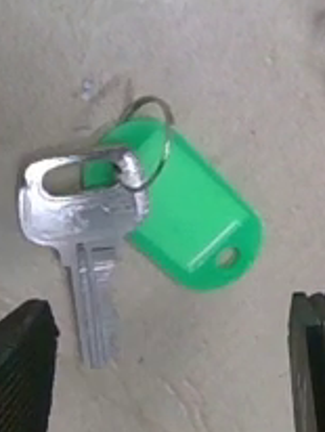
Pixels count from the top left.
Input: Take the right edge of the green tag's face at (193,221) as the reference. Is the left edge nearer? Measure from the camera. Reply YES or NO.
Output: YES
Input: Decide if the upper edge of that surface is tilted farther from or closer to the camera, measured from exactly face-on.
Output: Closer to the camera.
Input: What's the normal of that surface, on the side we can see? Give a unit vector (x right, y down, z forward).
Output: (0.38, 0.44, -0.81)
